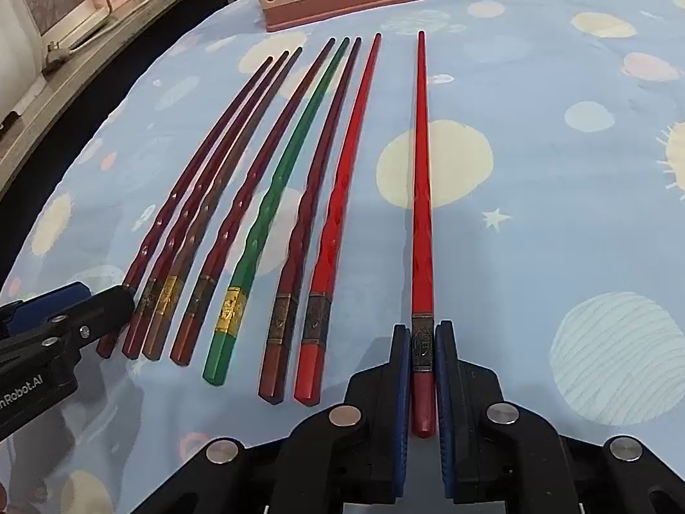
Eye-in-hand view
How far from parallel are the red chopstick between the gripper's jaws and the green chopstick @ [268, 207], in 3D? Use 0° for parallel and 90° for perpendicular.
7 degrees
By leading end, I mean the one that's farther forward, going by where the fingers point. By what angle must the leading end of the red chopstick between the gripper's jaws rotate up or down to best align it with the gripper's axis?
turn it 38 degrees down
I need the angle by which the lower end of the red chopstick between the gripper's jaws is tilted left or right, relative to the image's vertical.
0 degrees
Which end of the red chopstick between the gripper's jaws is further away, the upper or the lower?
the upper end
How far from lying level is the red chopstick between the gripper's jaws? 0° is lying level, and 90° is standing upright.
2 degrees
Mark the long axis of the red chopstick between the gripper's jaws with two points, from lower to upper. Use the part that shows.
[423, 437] and [421, 31]
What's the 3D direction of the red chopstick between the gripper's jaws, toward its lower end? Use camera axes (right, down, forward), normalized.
(-0.11, 0.82, -0.56)
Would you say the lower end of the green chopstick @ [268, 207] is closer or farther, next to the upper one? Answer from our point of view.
closer
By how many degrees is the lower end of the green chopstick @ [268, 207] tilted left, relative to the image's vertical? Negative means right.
21
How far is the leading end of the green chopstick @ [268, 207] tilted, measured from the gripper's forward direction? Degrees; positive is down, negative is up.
-41
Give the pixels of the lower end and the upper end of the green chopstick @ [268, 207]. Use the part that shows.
[211, 384] and [348, 38]
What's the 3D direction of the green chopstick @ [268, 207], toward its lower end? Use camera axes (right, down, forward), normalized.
(-0.20, 0.85, -0.49)
